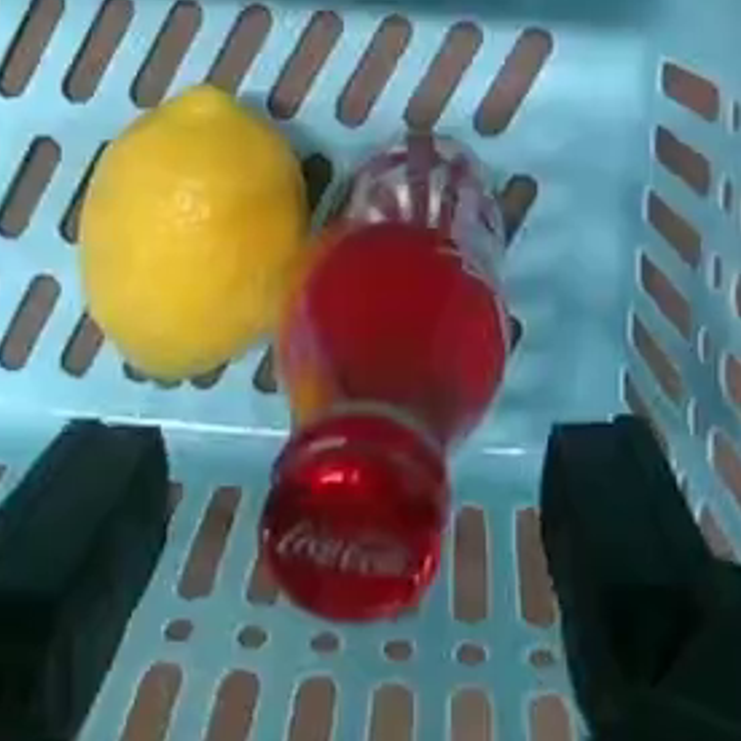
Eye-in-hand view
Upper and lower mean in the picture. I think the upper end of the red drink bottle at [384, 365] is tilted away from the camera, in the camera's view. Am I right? Yes
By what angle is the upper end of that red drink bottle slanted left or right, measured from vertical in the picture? 10° right
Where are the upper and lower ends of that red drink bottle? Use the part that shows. [426, 135] and [338, 619]
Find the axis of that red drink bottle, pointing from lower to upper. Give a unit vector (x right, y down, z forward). (0.11, -0.55, 0.83)
